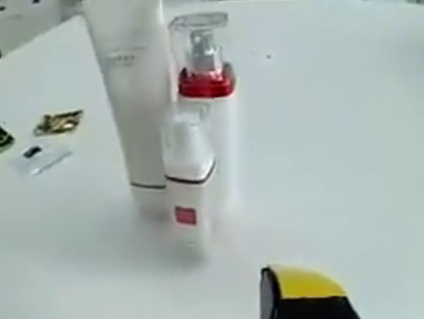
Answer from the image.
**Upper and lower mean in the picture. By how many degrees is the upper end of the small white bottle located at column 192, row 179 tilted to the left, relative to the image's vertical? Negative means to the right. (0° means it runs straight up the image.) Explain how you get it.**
Ends: upper column 186, row 108; lower column 194, row 251
Result: 3

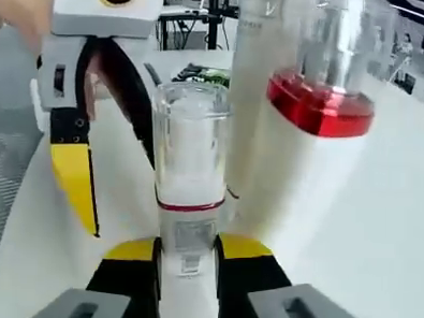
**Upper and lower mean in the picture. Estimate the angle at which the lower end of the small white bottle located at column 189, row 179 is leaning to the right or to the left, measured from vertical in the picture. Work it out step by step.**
Ends: lower column 187, row 275; upper column 191, row 83
Result: 1° to the left

